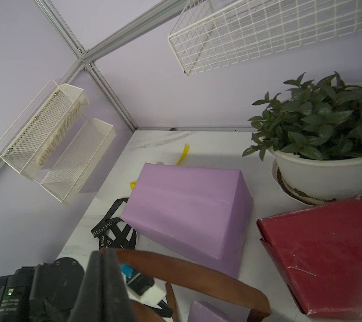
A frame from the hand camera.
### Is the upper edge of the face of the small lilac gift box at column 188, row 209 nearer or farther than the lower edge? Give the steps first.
Normal (right, down, forward): x=-0.36, y=-0.58, z=-0.73
Result: farther

